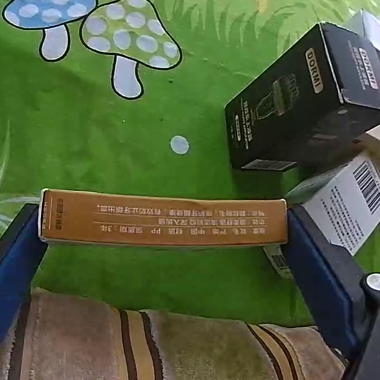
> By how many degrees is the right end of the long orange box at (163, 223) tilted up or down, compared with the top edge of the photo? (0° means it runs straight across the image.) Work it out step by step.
Ends: right (287, 222); left (39, 214)
Result: 2° down
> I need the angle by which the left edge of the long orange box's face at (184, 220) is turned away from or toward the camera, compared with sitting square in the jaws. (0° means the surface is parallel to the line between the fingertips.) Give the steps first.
Normal (right, down, forward): [0.21, -0.21, -0.95]
Line between the fingertips: [1.00, -0.01, 0.09]
Result: 7° toward
